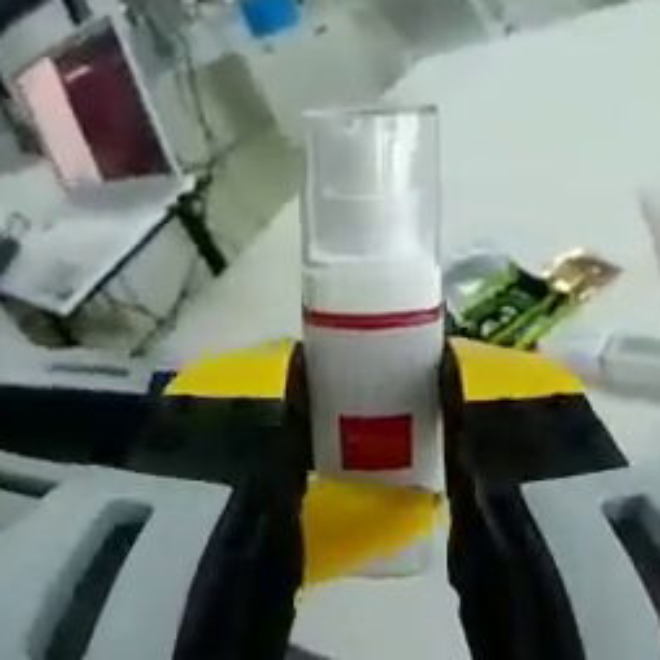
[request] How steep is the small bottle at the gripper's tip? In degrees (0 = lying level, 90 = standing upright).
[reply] 60°
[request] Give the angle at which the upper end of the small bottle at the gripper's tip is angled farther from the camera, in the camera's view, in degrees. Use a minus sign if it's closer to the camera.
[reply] -20
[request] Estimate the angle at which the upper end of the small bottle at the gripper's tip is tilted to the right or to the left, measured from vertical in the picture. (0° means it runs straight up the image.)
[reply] 0°
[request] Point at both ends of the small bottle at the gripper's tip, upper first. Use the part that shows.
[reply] (373, 107) and (376, 491)
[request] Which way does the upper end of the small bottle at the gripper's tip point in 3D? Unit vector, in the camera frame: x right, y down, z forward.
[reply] (-0.02, -0.93, -0.36)
